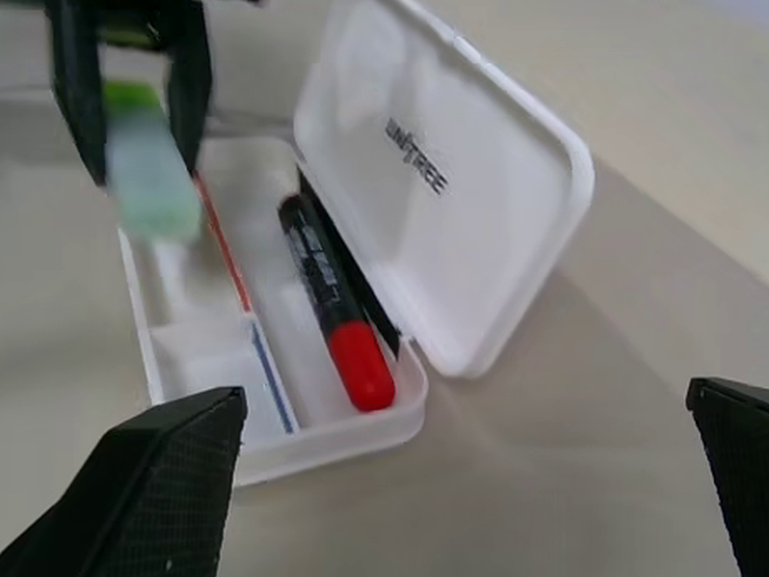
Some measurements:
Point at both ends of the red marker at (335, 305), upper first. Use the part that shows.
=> (288, 197) and (380, 410)
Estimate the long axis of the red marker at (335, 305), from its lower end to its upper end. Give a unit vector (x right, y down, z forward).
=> (-0.33, -0.64, 0.69)
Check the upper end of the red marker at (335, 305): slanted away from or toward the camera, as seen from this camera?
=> Away from the camera.
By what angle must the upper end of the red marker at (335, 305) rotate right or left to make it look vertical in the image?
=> Turn it right by 24 degrees.
